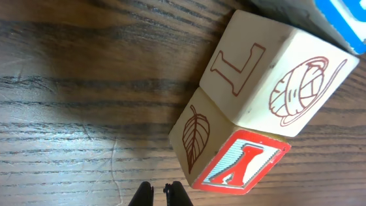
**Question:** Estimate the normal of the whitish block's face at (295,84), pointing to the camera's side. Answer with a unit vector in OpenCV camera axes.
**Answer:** (0.25, 0.50, -0.83)

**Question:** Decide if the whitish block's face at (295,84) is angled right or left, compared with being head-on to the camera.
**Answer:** right

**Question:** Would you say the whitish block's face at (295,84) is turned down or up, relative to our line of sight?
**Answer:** down

